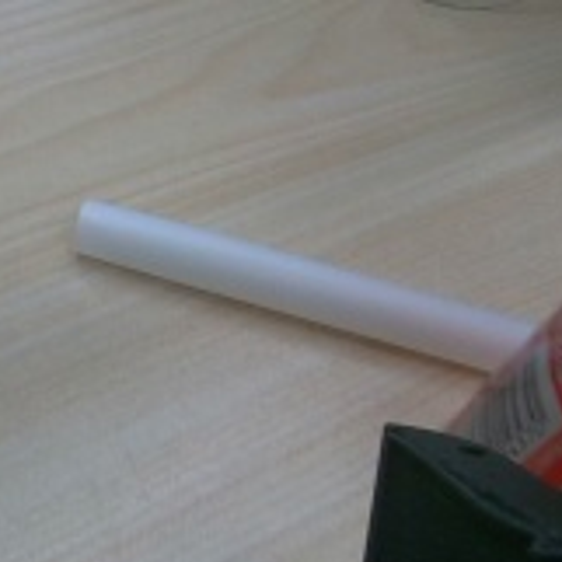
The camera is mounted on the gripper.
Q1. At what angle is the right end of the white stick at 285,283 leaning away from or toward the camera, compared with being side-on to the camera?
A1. 7° away from the camera.

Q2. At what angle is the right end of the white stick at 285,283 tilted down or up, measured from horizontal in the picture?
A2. 16° down.

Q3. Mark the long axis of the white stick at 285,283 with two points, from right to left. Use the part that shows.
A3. 525,350 and 76,225

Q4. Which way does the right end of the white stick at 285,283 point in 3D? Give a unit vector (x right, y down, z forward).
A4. x=0.95, y=0.29, z=0.11

